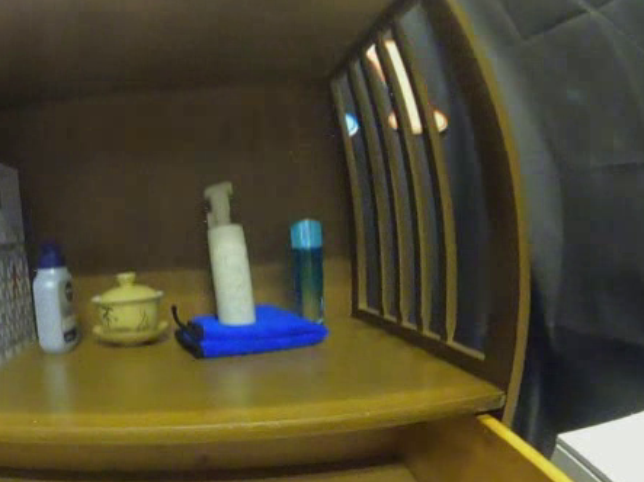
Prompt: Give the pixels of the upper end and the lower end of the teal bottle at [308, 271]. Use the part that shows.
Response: [305, 218] and [309, 324]

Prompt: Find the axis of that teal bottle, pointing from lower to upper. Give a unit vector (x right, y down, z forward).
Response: x=-0.03, y=-0.99, z=-0.16

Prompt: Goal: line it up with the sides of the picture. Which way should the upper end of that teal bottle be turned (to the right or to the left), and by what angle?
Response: turn it 2° to the right

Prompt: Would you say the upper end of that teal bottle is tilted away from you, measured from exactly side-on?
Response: nope

